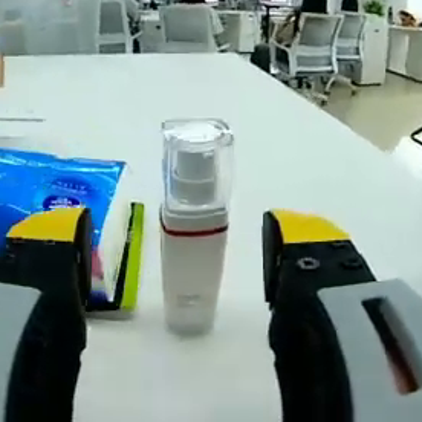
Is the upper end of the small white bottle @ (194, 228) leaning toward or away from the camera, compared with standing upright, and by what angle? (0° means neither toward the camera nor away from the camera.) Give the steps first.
Ends: upper (199, 119); lower (186, 334)
Axis, lower to upper (right, down, forward): (0.05, -0.83, -0.55)
Up: (0.05, -0.79, -0.61)
Result: 4° away from the camera
